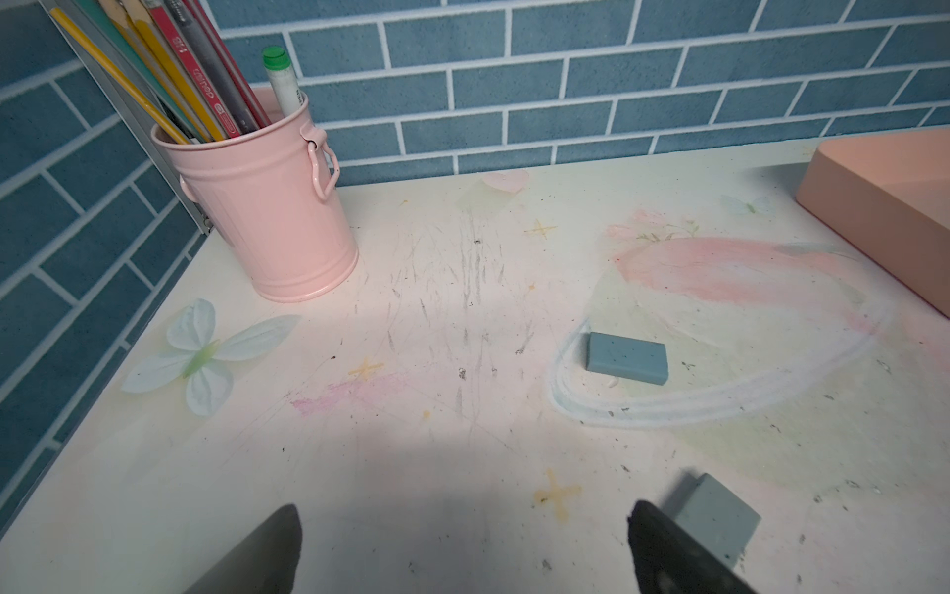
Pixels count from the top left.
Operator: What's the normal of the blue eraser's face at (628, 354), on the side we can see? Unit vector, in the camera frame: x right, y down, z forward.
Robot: (-0.06, -0.67, -0.74)
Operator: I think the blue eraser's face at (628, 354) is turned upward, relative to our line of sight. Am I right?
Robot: Yes
